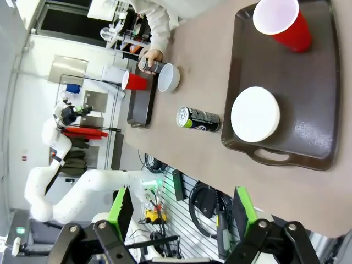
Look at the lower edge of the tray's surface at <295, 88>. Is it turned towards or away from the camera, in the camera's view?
towards

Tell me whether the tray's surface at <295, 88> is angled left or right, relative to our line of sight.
left

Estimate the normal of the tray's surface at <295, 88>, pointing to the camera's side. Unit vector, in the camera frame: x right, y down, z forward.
x=-0.83, y=-0.10, z=-0.54

